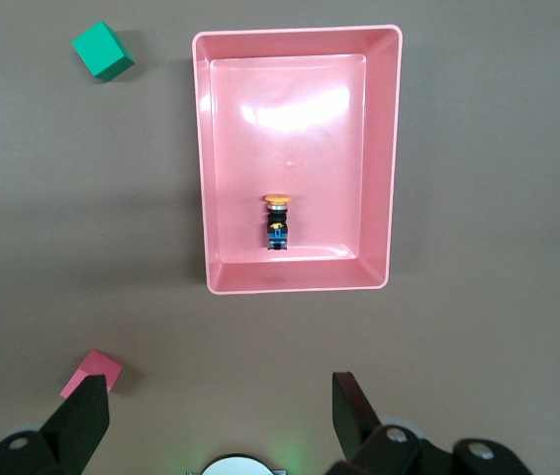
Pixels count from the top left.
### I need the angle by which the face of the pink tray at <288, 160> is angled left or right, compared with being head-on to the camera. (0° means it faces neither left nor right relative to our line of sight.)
6° right

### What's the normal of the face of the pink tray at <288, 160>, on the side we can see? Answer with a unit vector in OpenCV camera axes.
(0.08, 0.26, -0.96)

